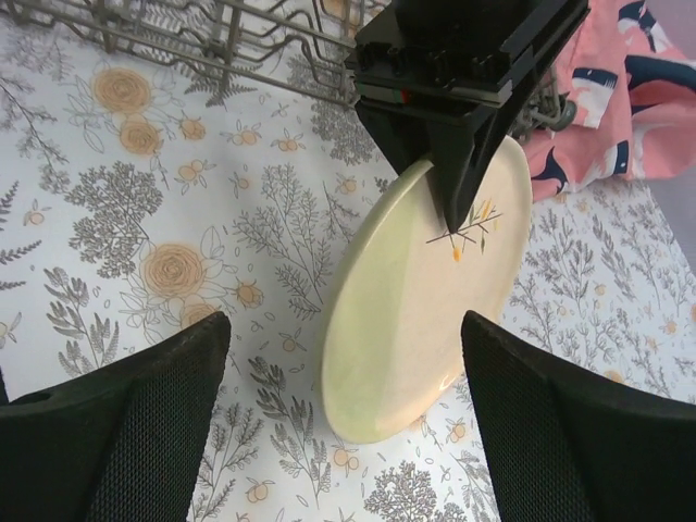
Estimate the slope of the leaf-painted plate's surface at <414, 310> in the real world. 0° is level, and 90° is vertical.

44°

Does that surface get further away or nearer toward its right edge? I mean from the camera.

further away

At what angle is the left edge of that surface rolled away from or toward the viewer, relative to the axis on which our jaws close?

toward the viewer by 44°

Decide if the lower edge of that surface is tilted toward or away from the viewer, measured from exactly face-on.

away from the viewer

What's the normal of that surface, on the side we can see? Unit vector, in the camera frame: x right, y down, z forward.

[0.69, 0.36, -0.63]

